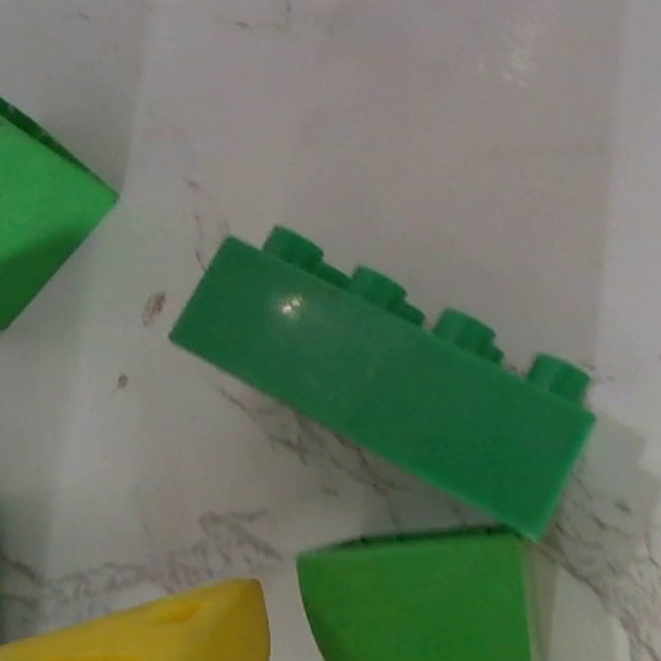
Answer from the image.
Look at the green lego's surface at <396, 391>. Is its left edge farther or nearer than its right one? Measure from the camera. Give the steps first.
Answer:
Normal (right, down, forward): x=-0.32, y=-0.23, z=-0.92
Result: Farther.
